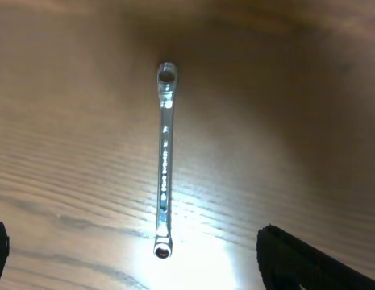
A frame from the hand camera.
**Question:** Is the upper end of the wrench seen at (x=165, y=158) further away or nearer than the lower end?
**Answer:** nearer

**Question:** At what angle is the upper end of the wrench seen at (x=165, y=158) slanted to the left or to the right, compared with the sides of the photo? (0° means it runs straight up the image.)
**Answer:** 2 degrees right

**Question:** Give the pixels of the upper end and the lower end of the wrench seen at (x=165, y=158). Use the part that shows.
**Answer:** (x=168, y=62) and (x=162, y=258)

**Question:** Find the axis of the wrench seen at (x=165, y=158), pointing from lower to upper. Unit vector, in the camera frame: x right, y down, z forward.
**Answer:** x=0.04, y=-1.00, z=-0.09

